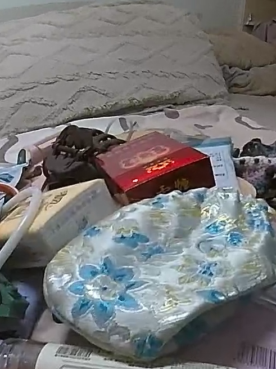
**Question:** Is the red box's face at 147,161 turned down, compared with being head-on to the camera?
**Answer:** no

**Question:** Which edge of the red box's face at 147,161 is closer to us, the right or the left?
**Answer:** the right edge

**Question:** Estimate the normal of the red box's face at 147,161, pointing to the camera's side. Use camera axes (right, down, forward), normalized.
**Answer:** [-0.31, -0.85, -0.42]

